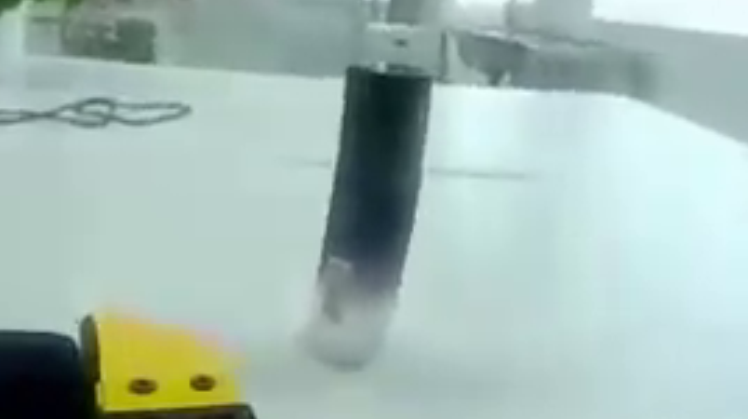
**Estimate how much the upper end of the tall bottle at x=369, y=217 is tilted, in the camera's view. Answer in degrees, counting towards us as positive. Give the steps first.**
Ends: upper x=389, y=67; lower x=334, y=364
Axis, lower to upper (right, down, forward): [0.14, -0.94, -0.32]
Result: 21

